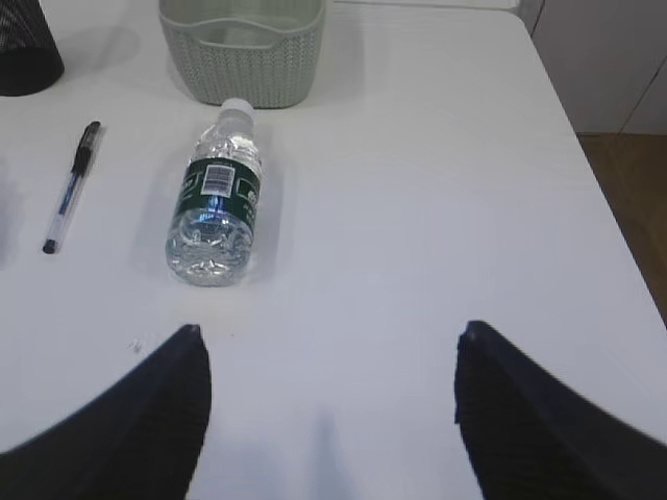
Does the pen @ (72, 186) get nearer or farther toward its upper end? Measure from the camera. farther
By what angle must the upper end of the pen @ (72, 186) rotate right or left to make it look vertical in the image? turn it 19 degrees left
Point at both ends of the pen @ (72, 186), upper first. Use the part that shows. (95, 120) and (49, 253)
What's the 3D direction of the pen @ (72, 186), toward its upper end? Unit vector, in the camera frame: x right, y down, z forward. x=-0.02, y=-0.84, z=0.54
